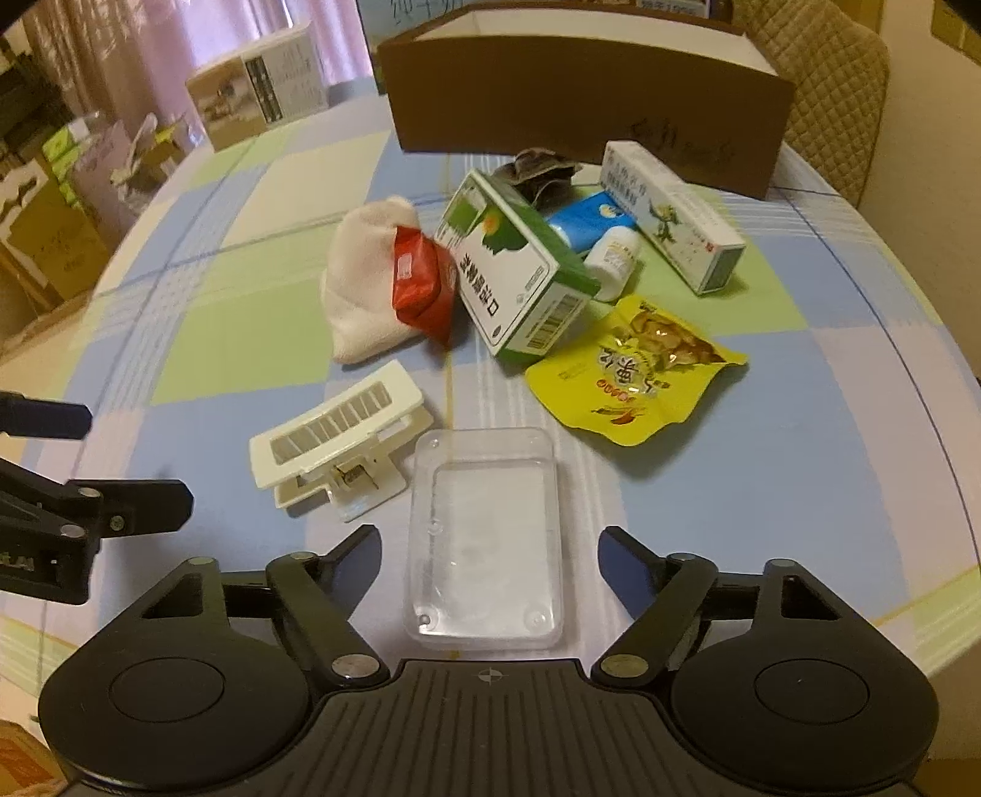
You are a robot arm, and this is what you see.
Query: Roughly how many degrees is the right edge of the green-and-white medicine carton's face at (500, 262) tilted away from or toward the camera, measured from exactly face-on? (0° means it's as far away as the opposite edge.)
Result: 52 deg toward the camera.
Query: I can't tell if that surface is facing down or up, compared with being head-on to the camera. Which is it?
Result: Up.
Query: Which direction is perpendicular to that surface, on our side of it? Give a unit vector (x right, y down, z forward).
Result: [-0.77, -0.09, -0.63]
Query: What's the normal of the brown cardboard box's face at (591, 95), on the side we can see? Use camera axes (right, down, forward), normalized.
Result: [-0.30, 0.82, -0.48]
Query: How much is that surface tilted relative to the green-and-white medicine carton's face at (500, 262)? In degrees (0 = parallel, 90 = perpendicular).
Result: 63 deg.
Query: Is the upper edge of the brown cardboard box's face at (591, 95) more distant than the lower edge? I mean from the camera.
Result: No.
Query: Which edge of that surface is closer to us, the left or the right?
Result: The right edge.
